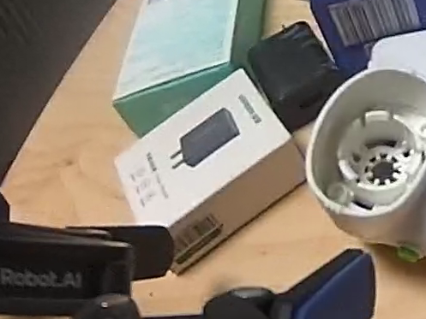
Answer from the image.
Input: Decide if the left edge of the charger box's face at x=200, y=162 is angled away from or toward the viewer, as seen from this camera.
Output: Away
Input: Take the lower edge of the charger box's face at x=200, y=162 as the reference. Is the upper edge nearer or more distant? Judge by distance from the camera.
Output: More distant
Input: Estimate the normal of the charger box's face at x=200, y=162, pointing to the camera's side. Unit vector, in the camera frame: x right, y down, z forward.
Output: [-0.48, -0.59, -0.65]
